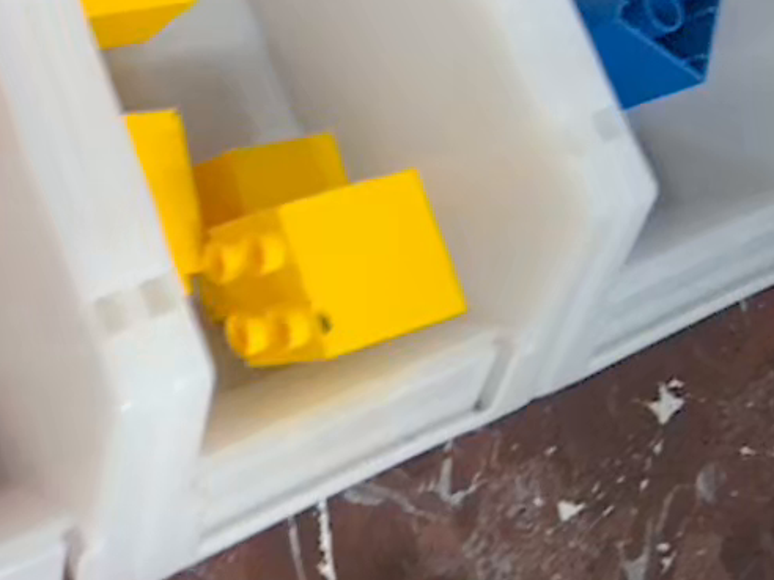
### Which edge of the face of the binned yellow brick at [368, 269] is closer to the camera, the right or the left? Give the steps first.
Normal (right, down, forward): x=0.61, y=-0.14, z=-0.78
Result: left

